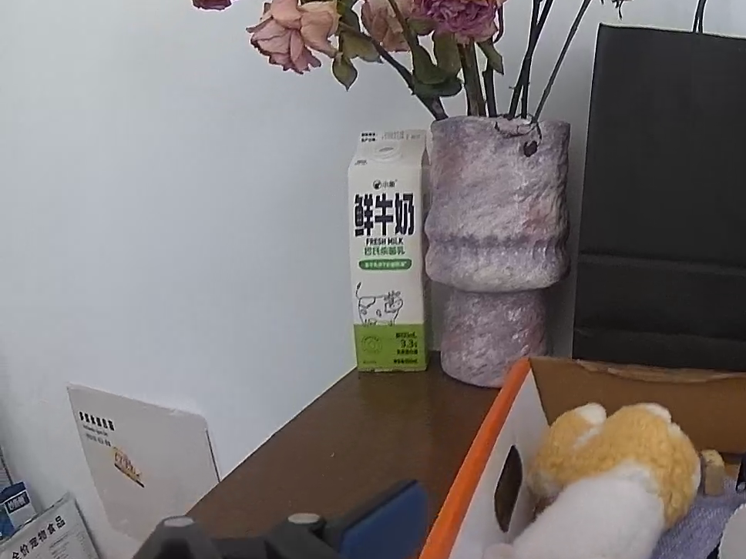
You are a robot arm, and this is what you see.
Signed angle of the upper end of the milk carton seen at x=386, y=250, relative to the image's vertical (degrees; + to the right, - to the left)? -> -2
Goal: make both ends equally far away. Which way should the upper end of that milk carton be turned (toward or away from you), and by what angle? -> Turn it 8° away from me
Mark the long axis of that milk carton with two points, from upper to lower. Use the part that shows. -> x=386, y=128 and x=394, y=372
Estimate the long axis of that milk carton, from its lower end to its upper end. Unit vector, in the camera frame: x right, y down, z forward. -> [-0.06, -0.98, -0.18]
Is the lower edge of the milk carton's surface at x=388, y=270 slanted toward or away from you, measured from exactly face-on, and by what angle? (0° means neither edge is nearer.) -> 11° away from me
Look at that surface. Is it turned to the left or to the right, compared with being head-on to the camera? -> To the left
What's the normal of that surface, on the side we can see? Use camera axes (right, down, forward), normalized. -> [-0.22, 0.20, -0.96]
